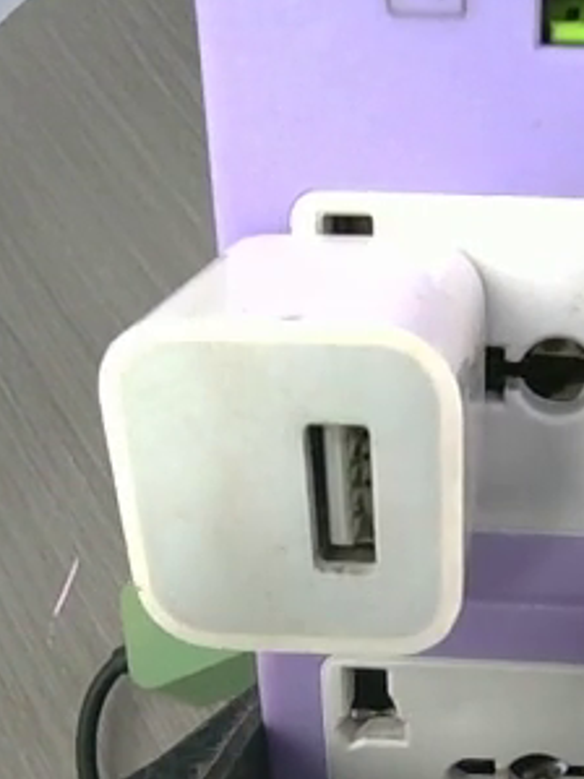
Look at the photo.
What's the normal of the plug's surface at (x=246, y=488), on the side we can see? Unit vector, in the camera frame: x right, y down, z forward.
[-0.21, 0.27, -0.94]
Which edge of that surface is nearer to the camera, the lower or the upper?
The upper edge
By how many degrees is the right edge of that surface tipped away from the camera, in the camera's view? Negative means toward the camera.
-15
